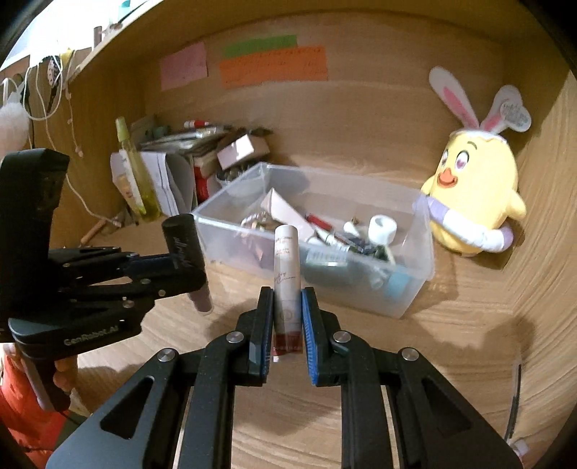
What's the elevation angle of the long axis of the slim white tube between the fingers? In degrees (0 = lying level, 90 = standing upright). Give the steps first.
Ends: upper (286, 224); lower (288, 356)
Axis, lower to upper (right, down, forward): x=-0.02, y=-0.84, z=0.54
Up: x=-0.06, y=-0.78, z=-0.62
Result: 19 deg

